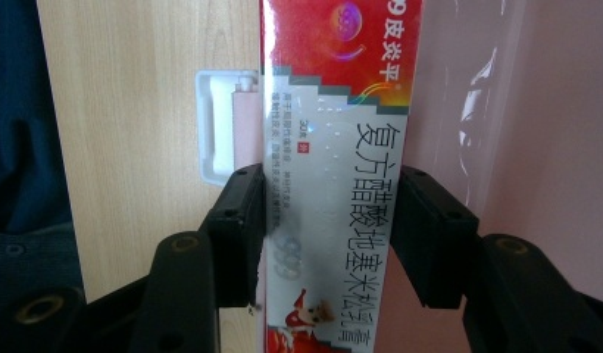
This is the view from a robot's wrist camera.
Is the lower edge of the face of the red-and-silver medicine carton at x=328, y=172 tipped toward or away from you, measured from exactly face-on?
Away from me
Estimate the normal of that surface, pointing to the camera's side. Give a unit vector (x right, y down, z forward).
[-0.07, 0.28, -0.96]
